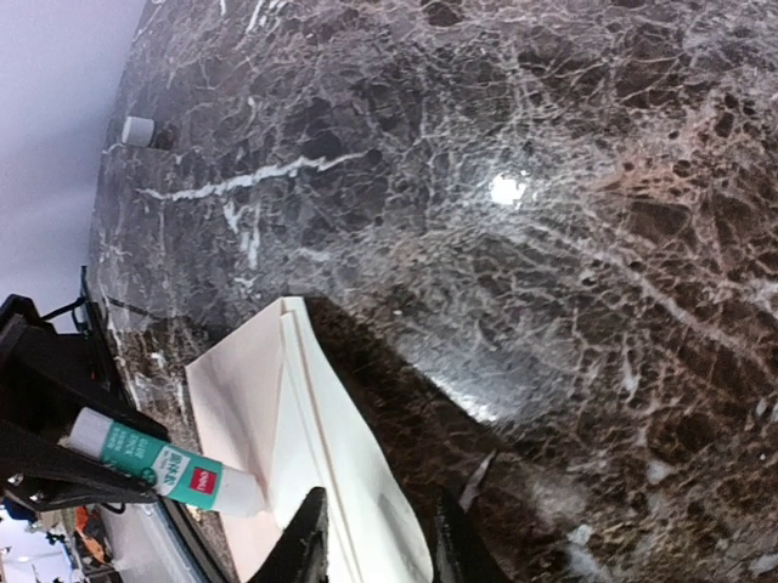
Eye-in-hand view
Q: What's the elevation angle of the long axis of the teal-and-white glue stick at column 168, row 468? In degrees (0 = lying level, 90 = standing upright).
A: 54°.
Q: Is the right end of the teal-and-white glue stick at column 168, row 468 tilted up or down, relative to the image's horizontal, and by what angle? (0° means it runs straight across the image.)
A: Down by 23°.
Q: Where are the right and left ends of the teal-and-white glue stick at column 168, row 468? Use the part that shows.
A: column 264, row 505 and column 74, row 423
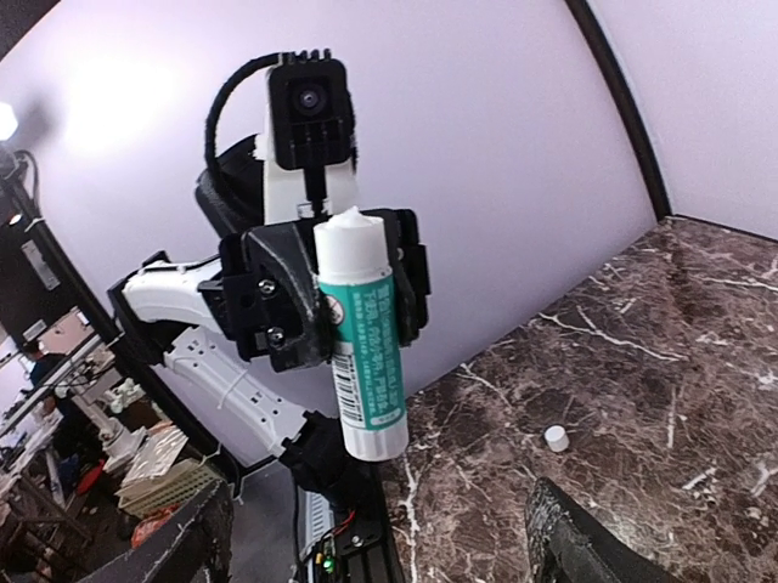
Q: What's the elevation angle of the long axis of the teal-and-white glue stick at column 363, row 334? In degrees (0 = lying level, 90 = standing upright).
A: 64°.
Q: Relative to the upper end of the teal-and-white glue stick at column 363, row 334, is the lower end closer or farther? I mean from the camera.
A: Farther.
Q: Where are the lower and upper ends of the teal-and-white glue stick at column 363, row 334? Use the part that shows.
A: column 378, row 460 and column 350, row 208
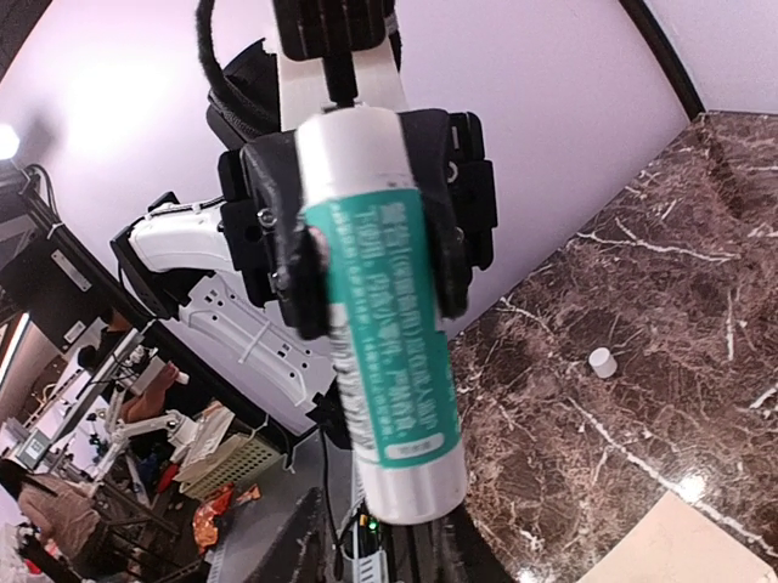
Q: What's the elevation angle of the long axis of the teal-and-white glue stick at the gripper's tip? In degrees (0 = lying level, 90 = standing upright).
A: 55°.
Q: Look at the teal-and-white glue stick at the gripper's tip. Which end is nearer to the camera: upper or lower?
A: The upper end.
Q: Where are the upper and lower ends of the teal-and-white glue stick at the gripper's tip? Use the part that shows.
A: column 347, row 109 and column 422, row 522
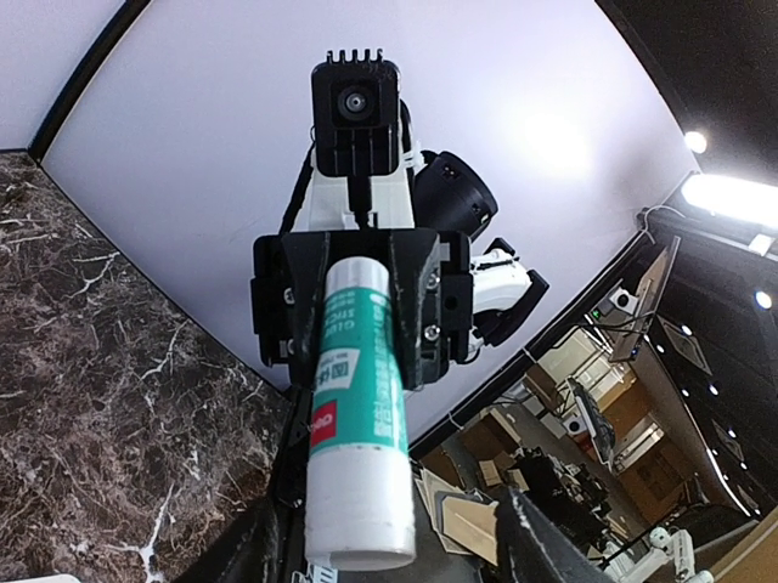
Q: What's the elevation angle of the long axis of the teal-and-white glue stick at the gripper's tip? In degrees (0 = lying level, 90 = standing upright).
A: 17°.
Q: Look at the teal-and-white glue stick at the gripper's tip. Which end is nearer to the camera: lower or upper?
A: The lower end.
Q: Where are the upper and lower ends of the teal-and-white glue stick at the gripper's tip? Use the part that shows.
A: column 354, row 256 and column 361, row 570
